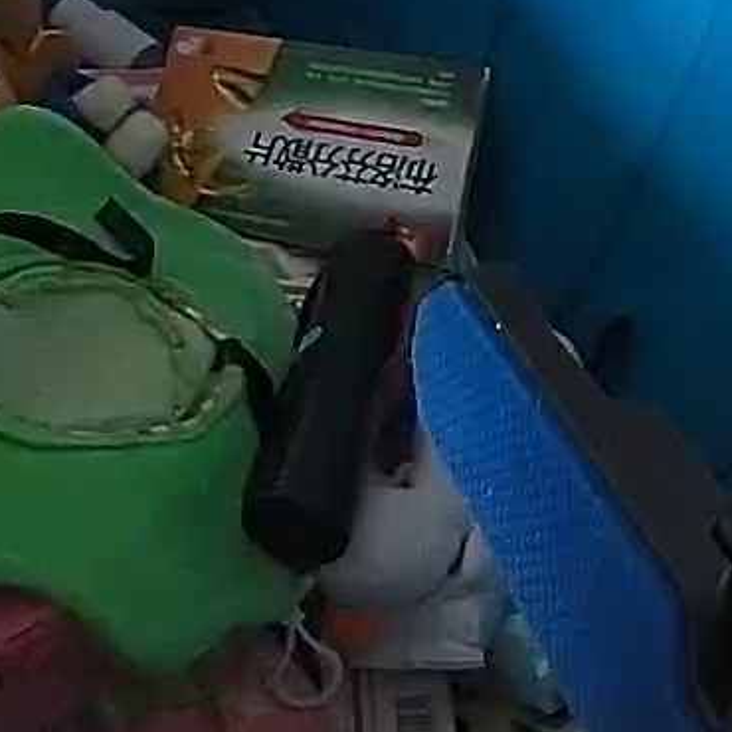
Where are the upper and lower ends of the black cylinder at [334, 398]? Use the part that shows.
[386, 226] and [275, 567]

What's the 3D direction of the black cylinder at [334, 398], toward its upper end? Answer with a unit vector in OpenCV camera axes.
(0.17, -0.63, 0.76)

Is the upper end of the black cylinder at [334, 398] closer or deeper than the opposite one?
Deeper.

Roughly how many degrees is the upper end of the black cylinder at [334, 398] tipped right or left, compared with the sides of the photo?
18° right.

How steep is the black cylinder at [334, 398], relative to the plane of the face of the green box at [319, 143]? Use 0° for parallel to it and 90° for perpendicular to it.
44°.

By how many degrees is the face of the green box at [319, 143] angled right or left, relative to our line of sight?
12° left.

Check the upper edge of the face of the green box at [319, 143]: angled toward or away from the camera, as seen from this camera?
Away from the camera.

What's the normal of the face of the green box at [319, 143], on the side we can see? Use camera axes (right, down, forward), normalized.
(-0.15, -0.11, -0.98)

